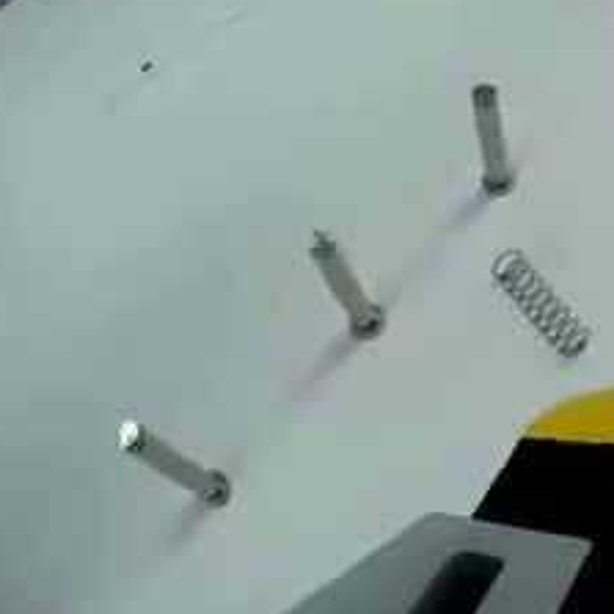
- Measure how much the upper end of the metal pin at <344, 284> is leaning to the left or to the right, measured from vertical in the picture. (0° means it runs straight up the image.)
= left by 31 degrees
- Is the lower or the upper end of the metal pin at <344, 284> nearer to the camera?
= upper
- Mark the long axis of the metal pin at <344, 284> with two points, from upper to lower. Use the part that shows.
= <314, 232> and <375, 334>
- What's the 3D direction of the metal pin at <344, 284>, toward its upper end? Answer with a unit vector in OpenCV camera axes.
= x=-0.39, y=-0.51, z=-0.77
